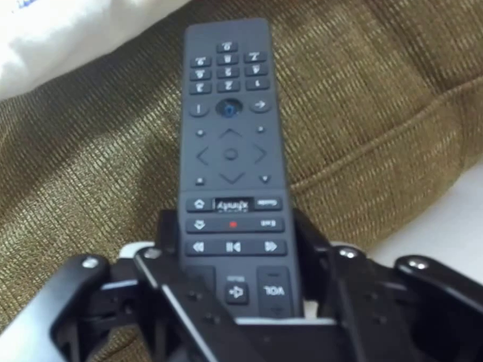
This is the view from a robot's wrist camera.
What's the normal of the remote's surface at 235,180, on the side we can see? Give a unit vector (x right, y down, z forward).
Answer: [0.04, -0.49, -0.87]
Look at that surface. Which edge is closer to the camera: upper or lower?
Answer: lower
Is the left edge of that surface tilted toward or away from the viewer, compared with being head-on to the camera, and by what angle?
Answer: toward by 2 deg
